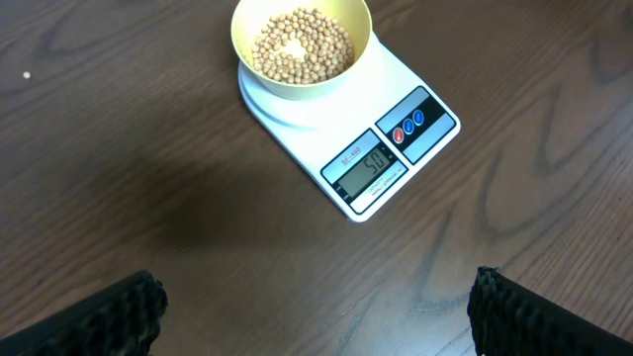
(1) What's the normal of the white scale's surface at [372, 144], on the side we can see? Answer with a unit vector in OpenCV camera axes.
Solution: (0.08, -0.22, -0.97)
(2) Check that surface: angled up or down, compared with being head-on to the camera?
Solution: Up
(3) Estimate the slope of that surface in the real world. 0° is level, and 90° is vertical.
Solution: 6 deg
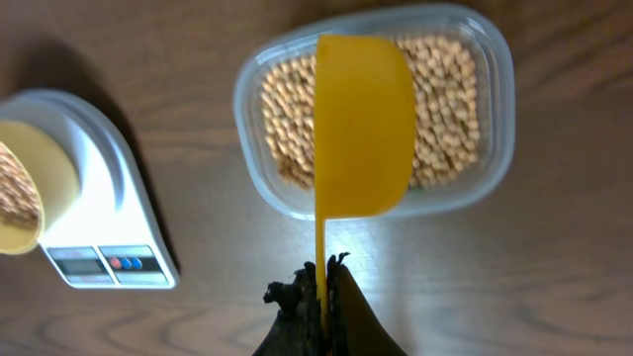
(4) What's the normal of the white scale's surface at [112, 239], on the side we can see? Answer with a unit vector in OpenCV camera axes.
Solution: (-0.17, 0.45, -0.87)
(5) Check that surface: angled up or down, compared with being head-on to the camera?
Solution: Down
